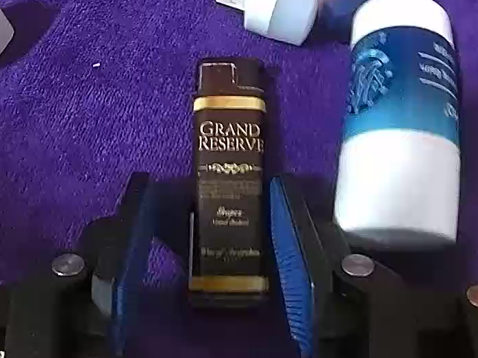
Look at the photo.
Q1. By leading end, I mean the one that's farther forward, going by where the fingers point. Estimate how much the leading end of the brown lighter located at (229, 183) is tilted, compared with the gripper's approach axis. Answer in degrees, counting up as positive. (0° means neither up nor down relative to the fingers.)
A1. 48

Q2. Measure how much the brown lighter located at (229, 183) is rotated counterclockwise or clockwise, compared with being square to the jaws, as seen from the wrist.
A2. 2° clockwise

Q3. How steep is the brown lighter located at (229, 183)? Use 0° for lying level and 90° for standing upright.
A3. 2°

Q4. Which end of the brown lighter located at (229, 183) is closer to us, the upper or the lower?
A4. the lower end

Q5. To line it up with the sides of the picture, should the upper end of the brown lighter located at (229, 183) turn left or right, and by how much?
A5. turn it 1° left

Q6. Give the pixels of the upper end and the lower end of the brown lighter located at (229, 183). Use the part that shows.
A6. (231, 58) and (227, 306)

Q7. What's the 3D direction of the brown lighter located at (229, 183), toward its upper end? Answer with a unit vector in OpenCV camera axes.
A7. (0.01, -0.97, 0.23)

